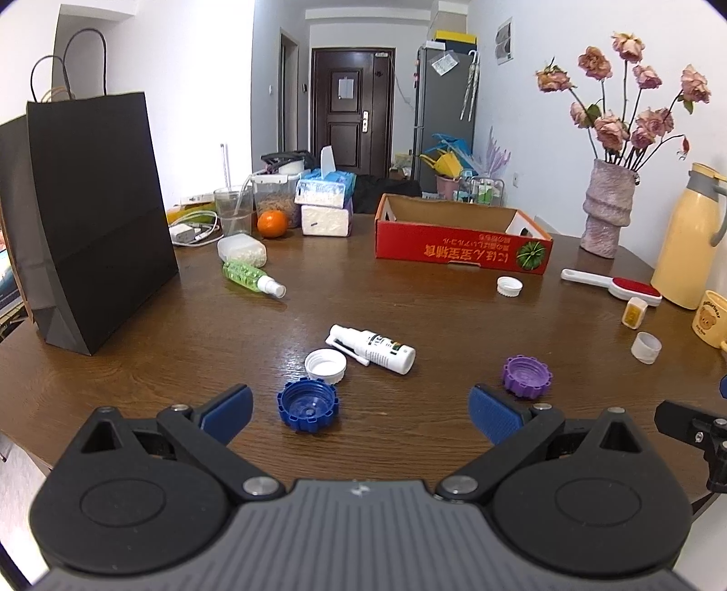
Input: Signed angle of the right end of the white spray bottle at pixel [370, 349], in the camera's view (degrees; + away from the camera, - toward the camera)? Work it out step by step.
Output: Ends: right [413, 363]; left [327, 334]
Axis, left to right (right, down, forward): x=0.82, y=0.20, z=-0.54
Result: -30
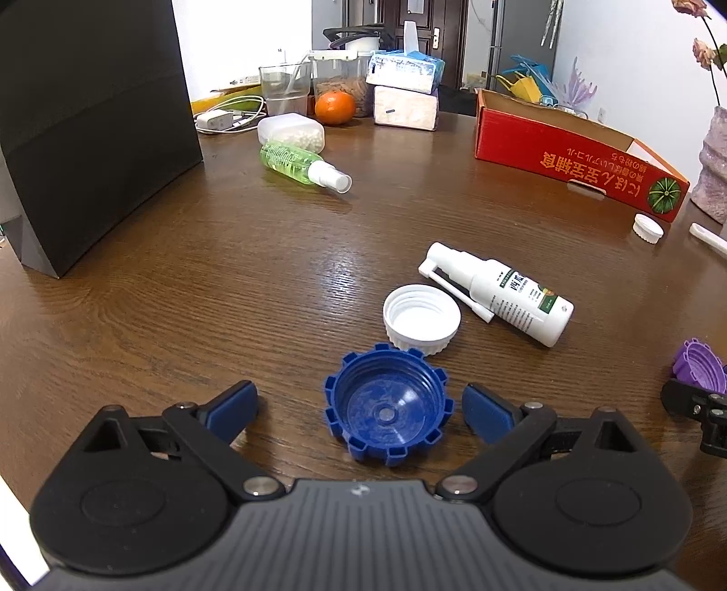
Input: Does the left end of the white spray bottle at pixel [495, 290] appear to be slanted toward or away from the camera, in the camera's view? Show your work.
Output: Ends: left [424, 256]; right [565, 327]
Axis, right to left (right, down, forward): x=-0.69, y=-0.42, z=0.59
Result: away
